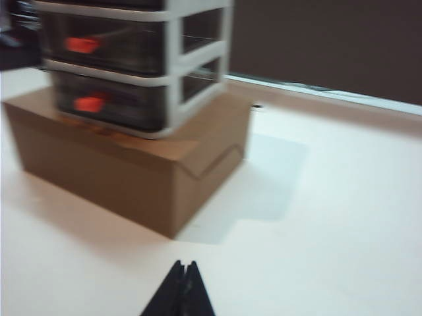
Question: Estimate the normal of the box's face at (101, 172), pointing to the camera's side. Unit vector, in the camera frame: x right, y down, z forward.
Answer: x=-0.51, y=0.41, z=-0.76

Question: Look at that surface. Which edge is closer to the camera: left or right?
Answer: right

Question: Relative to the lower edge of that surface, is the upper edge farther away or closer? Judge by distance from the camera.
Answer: closer

